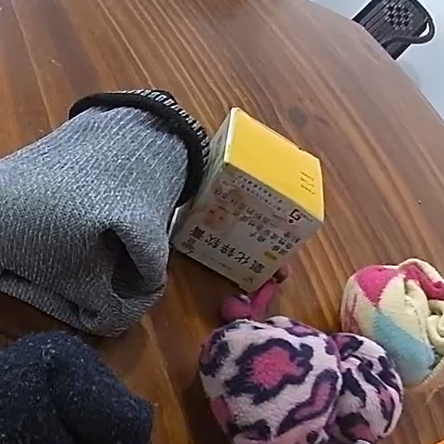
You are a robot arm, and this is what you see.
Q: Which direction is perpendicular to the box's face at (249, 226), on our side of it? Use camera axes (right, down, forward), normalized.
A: (-0.14, 0.63, -0.76)
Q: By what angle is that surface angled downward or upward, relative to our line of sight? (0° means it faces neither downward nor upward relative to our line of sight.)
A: down by 40°
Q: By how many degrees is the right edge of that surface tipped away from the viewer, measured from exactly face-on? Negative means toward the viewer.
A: -8
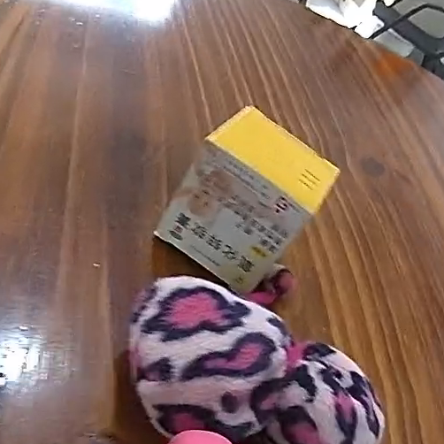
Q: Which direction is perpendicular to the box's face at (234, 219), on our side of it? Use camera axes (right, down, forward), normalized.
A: (-0.39, 0.43, -0.82)
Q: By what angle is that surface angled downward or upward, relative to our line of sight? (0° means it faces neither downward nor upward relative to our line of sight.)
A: down by 27°
